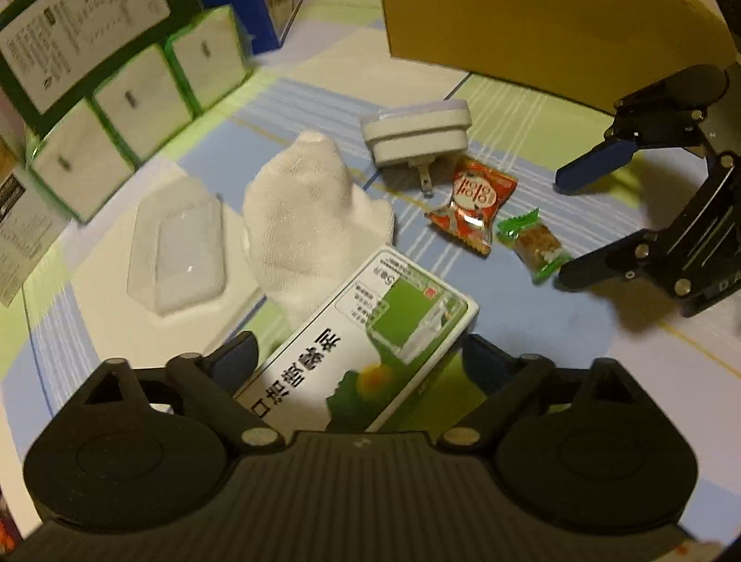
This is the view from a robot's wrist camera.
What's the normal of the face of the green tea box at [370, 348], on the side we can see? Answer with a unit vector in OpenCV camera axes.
[-0.11, -0.50, -0.86]
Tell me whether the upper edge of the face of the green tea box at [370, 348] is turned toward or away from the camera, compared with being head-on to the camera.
Away.
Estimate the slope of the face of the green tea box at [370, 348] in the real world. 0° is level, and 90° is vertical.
3°.
